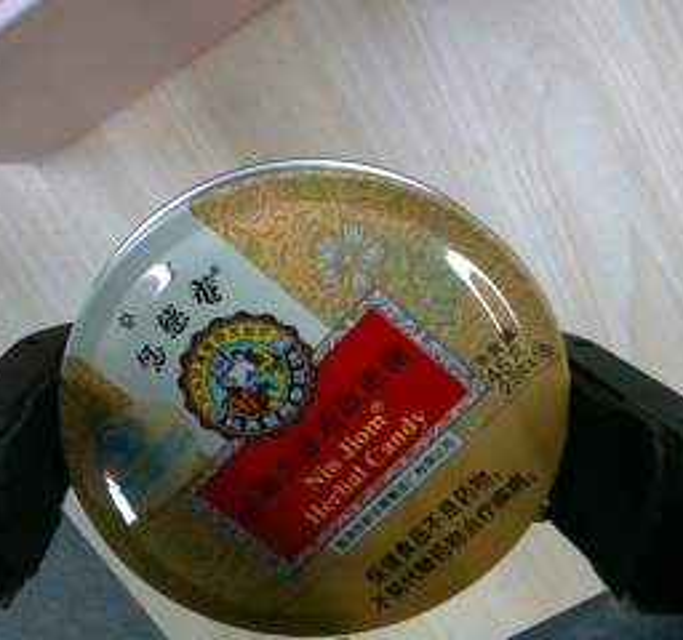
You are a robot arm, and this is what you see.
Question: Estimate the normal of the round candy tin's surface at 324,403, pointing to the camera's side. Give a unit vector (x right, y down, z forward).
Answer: (0.14, 0.25, -0.96)

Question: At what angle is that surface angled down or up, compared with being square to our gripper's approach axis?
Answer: 3° up

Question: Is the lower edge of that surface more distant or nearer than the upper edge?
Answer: More distant

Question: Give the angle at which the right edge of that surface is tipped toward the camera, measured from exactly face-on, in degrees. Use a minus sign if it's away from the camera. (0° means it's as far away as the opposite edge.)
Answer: -7

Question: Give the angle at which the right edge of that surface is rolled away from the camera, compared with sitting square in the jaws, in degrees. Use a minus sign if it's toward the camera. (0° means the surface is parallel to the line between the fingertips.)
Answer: -1

